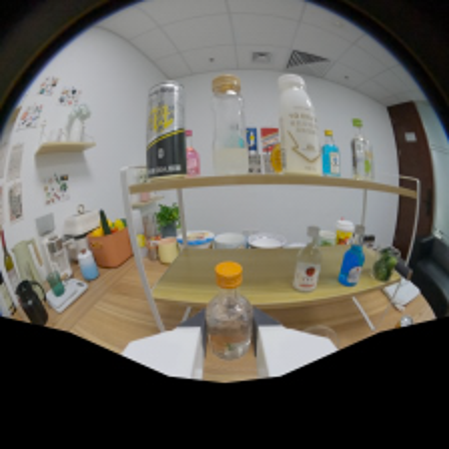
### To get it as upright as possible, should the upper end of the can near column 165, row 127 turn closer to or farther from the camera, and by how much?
turn it 1 degree closer to the camera

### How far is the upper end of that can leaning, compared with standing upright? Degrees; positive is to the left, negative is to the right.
-2

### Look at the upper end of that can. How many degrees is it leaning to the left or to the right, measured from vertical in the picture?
1 degree to the right

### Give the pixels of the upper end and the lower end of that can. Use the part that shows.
column 168, row 81 and column 166, row 174

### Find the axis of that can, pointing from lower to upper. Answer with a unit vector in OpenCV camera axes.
x=-0.03, y=-0.96, z=-0.26

